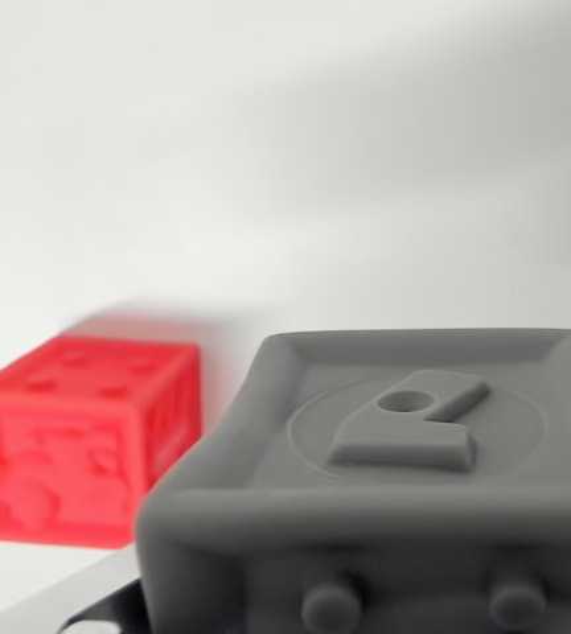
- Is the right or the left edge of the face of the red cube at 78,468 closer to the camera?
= Right.
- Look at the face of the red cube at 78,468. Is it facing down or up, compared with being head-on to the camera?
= Down.
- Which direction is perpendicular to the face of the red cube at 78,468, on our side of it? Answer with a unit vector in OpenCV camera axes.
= (-0.22, 0.30, -0.93)
